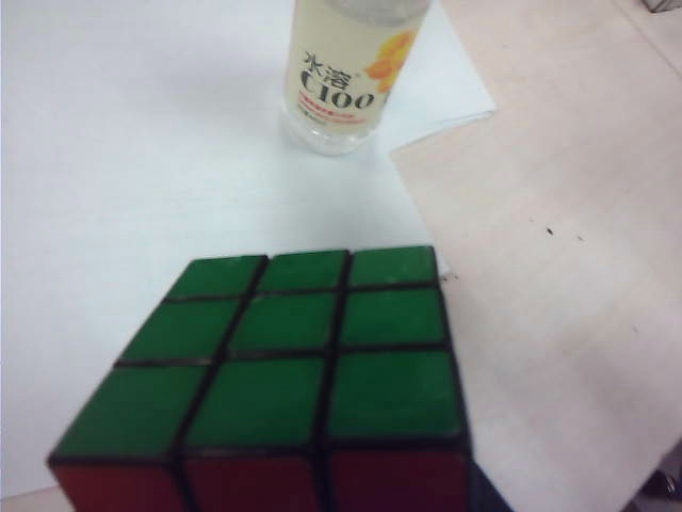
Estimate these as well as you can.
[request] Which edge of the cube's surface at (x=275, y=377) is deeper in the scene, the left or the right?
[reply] the left edge
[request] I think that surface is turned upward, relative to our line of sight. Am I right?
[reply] yes
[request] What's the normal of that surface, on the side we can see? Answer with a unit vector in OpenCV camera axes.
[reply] x=-0.15, y=-0.89, z=-0.44
